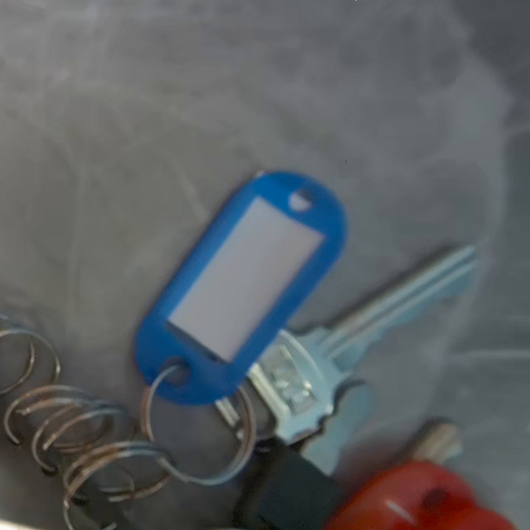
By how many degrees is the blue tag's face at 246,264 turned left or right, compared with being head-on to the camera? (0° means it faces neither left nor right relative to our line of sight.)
right by 23 degrees
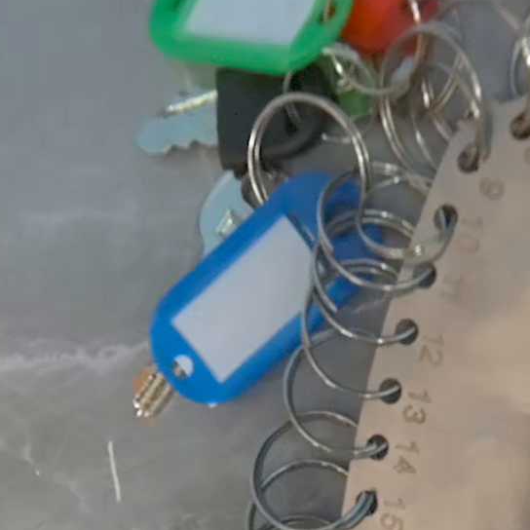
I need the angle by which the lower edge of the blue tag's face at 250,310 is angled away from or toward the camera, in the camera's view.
toward the camera by 6 degrees
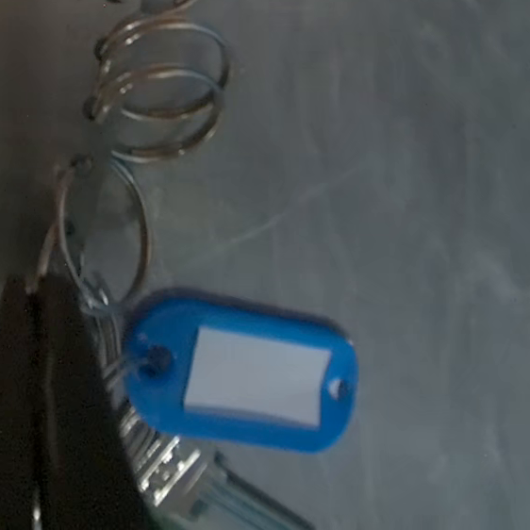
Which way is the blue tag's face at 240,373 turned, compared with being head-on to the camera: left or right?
right
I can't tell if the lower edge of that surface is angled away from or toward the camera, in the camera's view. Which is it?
away from the camera
